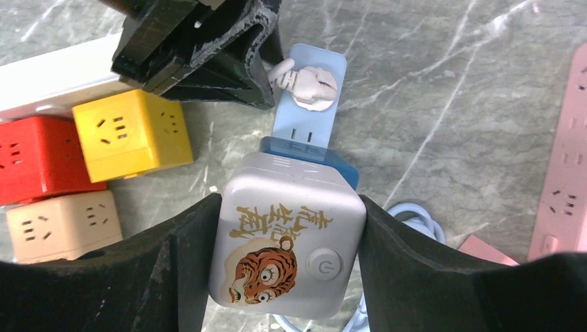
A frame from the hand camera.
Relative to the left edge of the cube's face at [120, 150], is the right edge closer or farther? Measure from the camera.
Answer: closer
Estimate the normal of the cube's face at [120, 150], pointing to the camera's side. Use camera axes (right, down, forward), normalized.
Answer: (-0.07, 0.08, -0.99)
